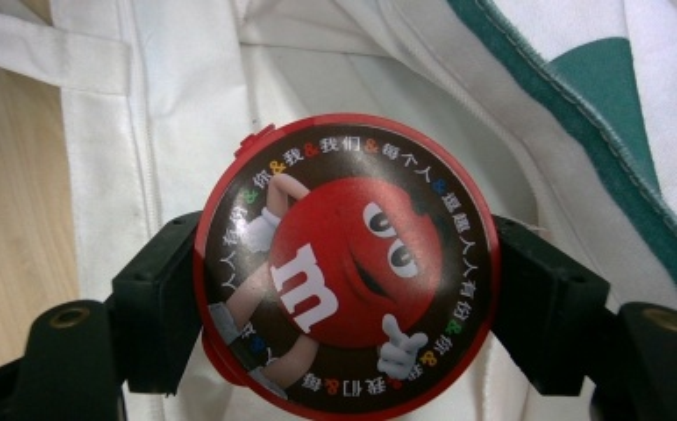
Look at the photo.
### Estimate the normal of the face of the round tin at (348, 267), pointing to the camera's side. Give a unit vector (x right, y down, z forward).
(0.09, 0.03, -1.00)

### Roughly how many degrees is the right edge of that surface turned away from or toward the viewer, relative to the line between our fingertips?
0°

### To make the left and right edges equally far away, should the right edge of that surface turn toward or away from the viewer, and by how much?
turn it 6° toward the viewer

